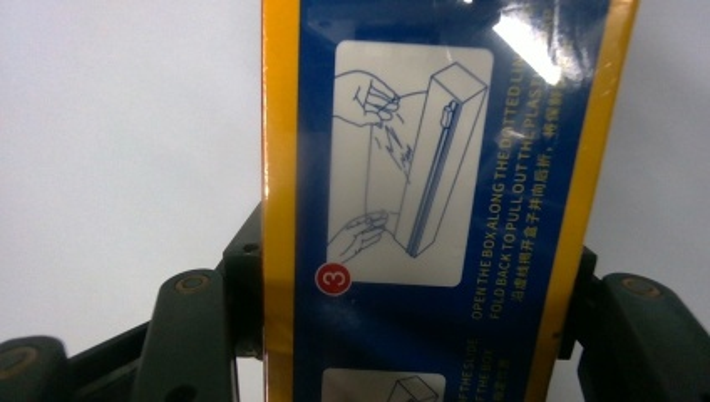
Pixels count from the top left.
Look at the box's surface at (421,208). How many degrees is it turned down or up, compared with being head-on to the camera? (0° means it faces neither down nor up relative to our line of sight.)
down by 15 degrees

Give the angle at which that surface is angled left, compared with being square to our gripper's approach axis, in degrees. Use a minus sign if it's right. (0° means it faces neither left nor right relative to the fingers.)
2

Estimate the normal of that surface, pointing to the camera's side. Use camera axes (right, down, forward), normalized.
(-0.02, 0.24, -0.97)

